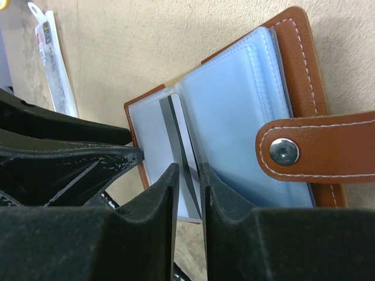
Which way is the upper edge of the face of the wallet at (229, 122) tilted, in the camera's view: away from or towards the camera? towards
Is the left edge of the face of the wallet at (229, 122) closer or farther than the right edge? farther
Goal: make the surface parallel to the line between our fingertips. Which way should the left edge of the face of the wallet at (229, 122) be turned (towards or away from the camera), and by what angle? turn it 51 degrees towards the camera
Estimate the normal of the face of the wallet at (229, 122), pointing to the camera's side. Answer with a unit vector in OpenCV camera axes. (-0.79, 0.26, -0.56)
